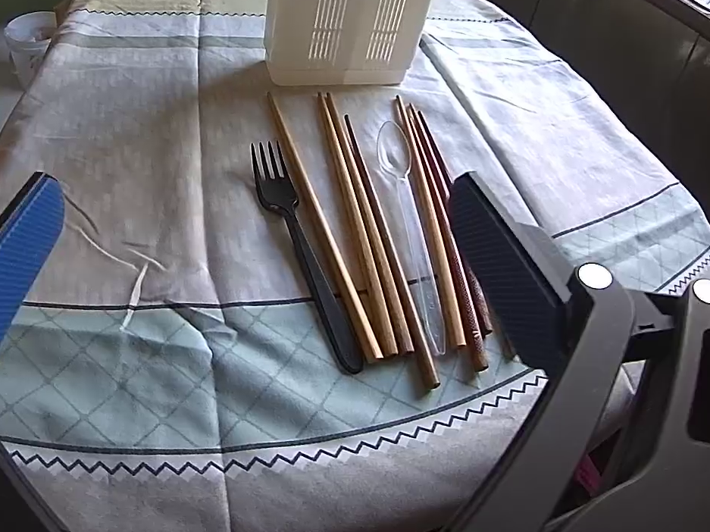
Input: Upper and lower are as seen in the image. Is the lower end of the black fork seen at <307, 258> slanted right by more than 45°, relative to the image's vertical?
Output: no
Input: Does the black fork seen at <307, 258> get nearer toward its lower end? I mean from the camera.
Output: yes
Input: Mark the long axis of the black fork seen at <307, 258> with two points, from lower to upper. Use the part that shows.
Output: <358, 372> and <257, 142>
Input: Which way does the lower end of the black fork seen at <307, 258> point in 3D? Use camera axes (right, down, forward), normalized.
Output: x=0.41, y=0.81, z=-0.41
